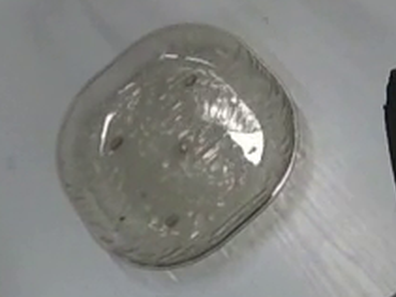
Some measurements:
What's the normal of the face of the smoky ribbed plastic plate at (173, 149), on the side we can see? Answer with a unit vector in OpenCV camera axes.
[-0.31, -0.33, -0.89]
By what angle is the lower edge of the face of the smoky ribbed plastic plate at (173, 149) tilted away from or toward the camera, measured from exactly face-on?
20° toward
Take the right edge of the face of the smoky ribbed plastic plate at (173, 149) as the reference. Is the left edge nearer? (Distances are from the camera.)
nope
